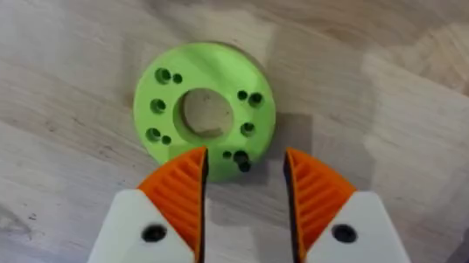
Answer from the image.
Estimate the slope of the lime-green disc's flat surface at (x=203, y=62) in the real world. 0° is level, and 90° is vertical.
1 degree.
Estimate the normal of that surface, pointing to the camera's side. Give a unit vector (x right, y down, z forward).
x=-0.06, y=0.27, z=-0.96
